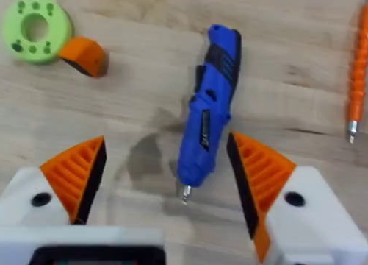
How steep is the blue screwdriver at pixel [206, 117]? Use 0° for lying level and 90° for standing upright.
3°
